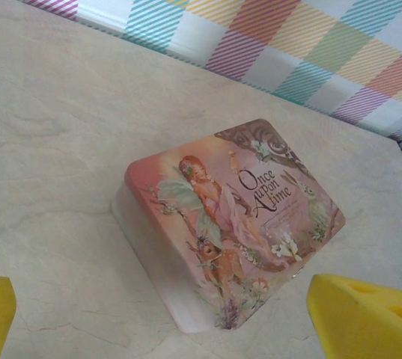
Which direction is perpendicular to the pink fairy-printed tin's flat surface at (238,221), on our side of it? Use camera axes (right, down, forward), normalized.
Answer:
[0.49, -0.49, -0.72]
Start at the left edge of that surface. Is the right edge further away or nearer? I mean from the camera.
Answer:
Further away
